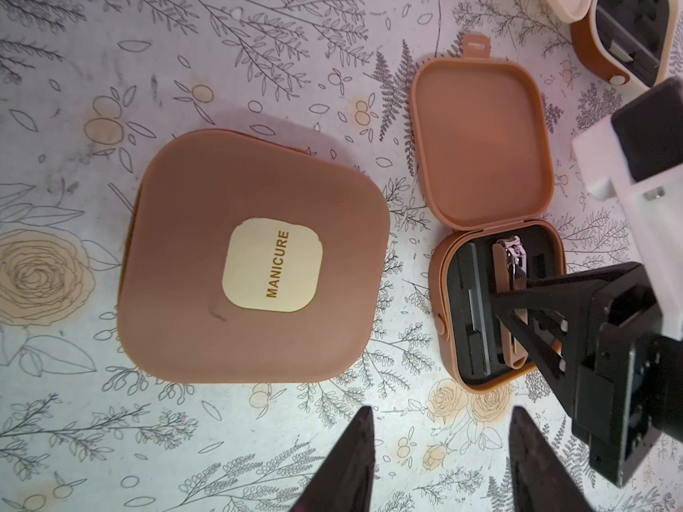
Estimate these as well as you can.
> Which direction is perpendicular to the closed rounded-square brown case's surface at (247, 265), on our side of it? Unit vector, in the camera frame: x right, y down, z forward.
(0.17, 0.11, -0.98)
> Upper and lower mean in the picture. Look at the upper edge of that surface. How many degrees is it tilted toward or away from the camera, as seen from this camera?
8° toward
